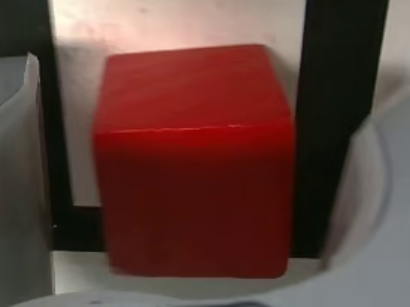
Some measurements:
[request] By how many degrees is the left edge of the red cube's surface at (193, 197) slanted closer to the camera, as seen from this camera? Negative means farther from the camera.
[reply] 2
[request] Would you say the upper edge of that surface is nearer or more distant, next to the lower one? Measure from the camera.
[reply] nearer
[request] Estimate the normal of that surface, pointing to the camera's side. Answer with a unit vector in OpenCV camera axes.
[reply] (0.05, 0.48, -0.88)
